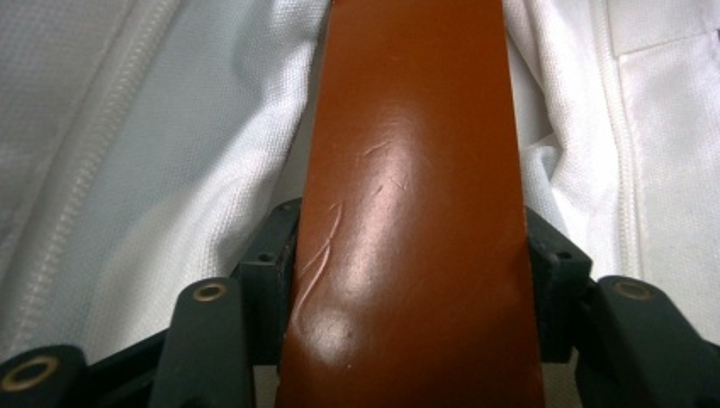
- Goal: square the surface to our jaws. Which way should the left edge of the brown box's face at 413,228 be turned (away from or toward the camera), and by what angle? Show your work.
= Normal (right, down, forward): x=-0.07, y=-0.37, z=-0.93
Line between the fingertips: x=1.00, y=0.00, z=0.00
Result: Turn it 4° toward the camera
